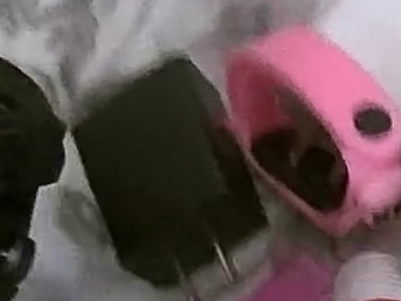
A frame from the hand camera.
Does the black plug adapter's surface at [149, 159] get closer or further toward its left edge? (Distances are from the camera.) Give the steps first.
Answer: Normal (right, down, forward): x=-0.43, y=-0.43, z=-0.80
Result: Further
